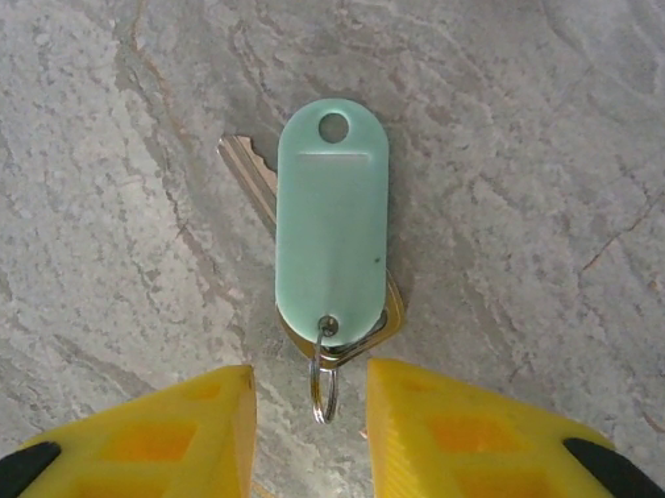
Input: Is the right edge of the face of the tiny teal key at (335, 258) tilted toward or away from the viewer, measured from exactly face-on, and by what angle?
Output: 0 deg
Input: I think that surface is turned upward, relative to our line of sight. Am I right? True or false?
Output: false
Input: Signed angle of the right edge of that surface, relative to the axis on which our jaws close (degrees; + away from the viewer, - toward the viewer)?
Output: -3
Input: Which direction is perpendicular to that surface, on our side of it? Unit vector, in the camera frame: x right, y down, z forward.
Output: x=0.00, y=0.16, z=-0.99
